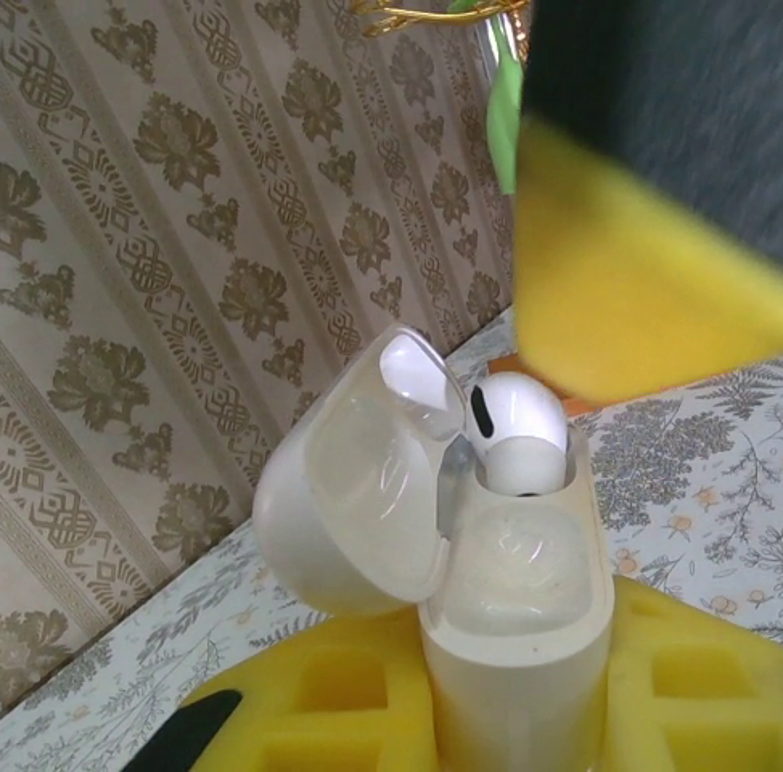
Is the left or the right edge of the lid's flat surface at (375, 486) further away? right
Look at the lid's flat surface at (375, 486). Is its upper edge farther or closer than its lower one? farther
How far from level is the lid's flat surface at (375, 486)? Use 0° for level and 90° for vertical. 66 degrees
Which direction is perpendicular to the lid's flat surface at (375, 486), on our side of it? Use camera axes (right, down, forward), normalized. [0.72, -0.60, -0.35]
